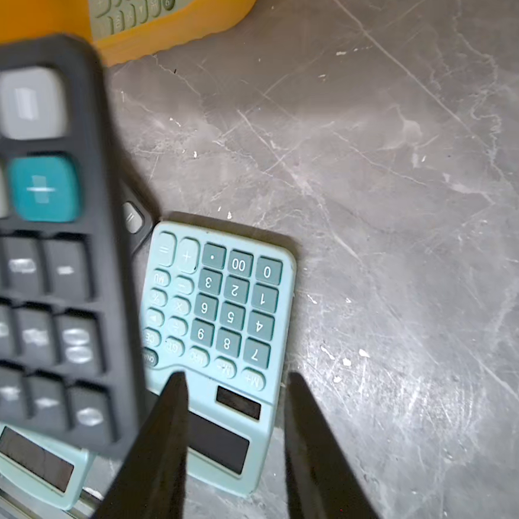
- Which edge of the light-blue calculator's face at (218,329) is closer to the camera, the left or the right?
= right
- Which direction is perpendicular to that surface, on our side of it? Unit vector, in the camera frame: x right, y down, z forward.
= x=-0.37, y=0.05, z=-0.93
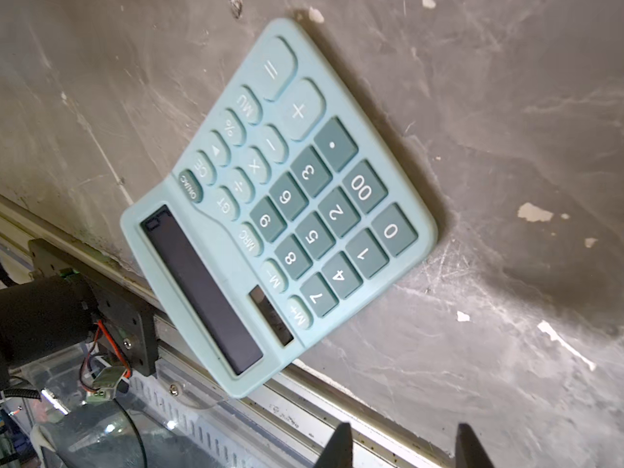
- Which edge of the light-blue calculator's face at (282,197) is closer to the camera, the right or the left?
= right
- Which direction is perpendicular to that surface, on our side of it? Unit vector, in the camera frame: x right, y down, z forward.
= x=-0.56, y=0.12, z=-0.82
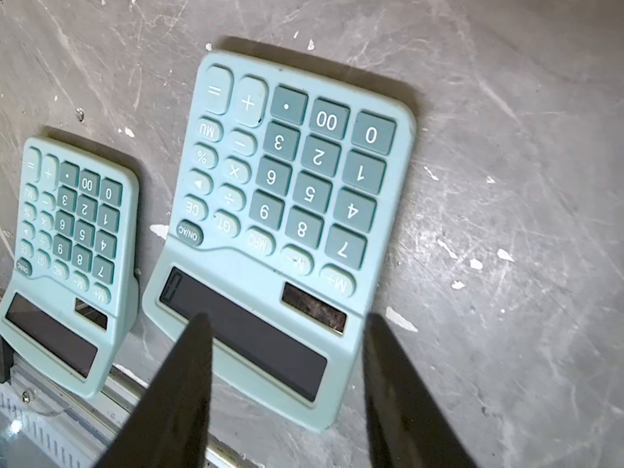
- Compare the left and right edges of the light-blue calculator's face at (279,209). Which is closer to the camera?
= right
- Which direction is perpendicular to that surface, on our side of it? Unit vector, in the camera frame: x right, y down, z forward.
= x=-0.39, y=0.27, z=-0.88
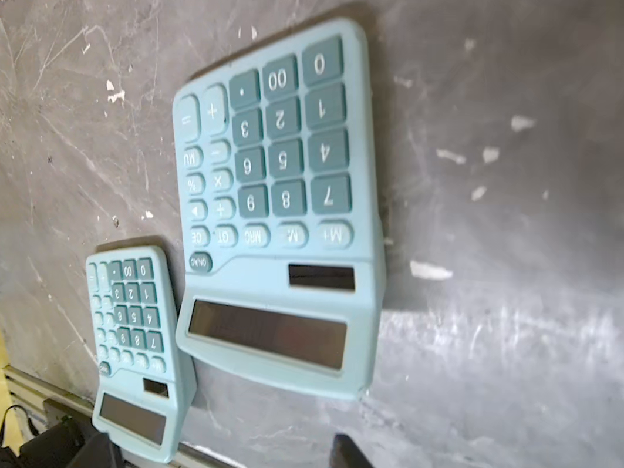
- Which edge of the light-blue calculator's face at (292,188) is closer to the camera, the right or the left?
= right
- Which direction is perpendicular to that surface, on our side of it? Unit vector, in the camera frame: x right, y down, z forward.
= x=-0.52, y=0.10, z=-0.85
